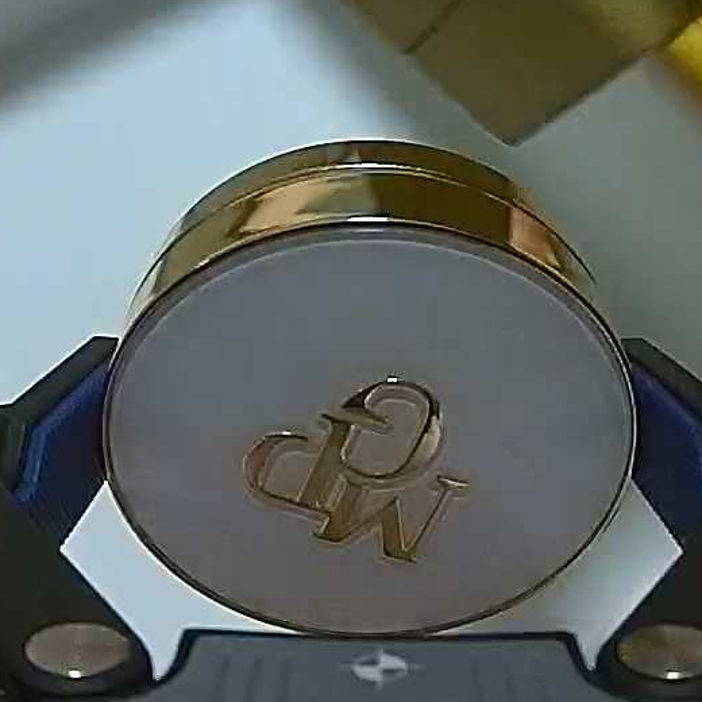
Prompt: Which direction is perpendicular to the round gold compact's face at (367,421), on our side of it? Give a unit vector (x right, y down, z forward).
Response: x=-0.02, y=0.42, z=-0.91

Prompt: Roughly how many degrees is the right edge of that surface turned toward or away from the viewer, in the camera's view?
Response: 1° toward the viewer

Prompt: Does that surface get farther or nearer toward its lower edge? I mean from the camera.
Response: Farther

